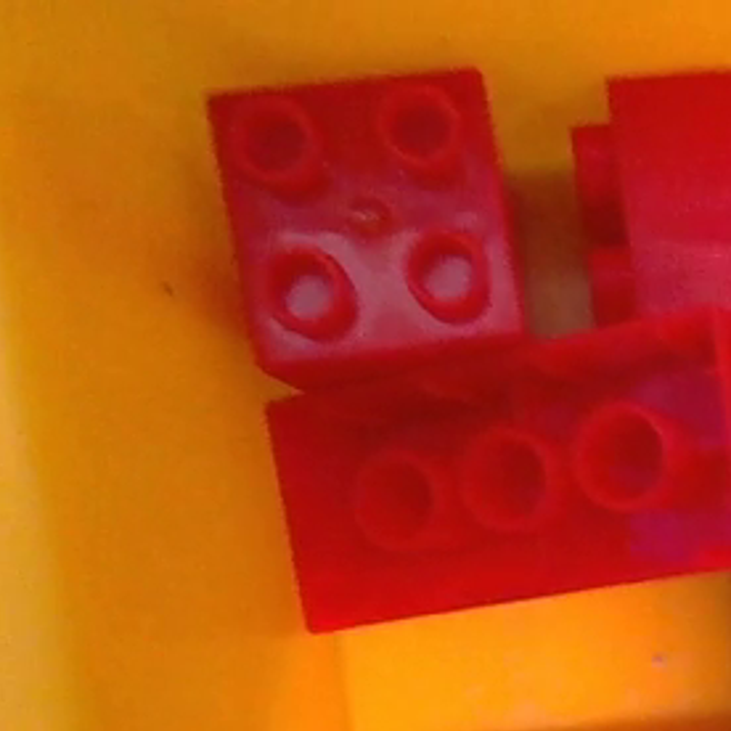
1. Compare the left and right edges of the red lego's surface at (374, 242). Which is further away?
Left.
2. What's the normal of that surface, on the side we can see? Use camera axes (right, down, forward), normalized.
(-0.21, -0.07, -0.97)
